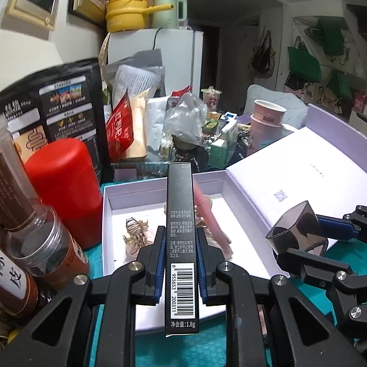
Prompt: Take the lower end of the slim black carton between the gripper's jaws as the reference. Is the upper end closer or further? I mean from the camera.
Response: further

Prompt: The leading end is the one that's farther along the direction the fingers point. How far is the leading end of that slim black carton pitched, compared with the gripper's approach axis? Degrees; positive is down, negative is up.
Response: -40

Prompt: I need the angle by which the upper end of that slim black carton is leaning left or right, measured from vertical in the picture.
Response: 0°

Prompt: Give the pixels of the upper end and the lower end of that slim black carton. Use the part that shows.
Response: column 180, row 162 and column 181, row 336

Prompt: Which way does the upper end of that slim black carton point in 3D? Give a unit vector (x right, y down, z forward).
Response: [-0.01, -0.82, 0.57]

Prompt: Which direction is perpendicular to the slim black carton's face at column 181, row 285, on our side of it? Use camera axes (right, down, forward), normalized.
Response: [0.01, -0.55, -0.83]

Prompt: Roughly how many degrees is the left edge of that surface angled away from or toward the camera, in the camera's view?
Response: 0°

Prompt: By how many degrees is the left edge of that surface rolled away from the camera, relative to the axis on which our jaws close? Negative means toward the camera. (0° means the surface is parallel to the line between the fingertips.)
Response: 1

